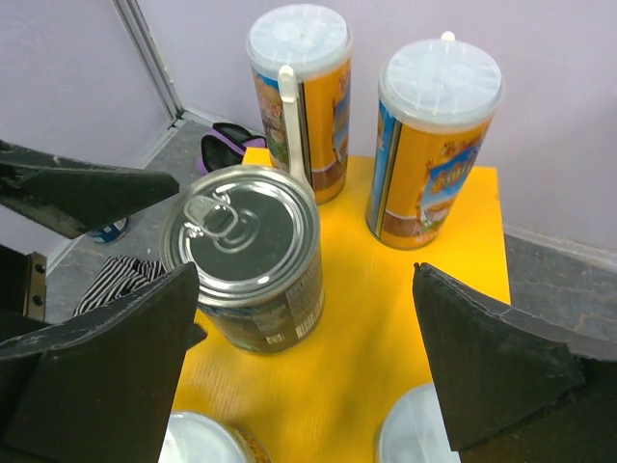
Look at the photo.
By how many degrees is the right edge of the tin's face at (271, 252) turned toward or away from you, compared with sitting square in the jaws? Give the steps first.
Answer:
Normal (right, down, forward): (-0.07, -0.47, -0.88)
Line between the fingertips: (1.00, 0.00, 0.01)
Result: Toward me by 5 degrees
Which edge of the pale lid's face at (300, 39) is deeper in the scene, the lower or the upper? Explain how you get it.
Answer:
Normal (right, down, forward): (-0.05, -0.49, -0.87)
Result: The upper edge
